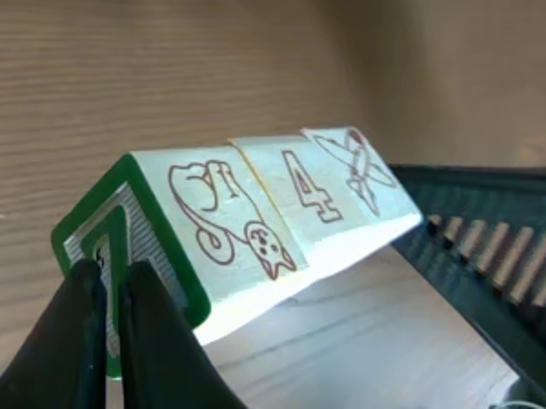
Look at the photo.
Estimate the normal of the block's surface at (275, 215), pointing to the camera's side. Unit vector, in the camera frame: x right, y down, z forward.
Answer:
(0.66, -0.52, -0.54)
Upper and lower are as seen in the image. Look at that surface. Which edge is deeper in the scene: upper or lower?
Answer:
The upper edge.
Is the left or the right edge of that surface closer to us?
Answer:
The left edge.
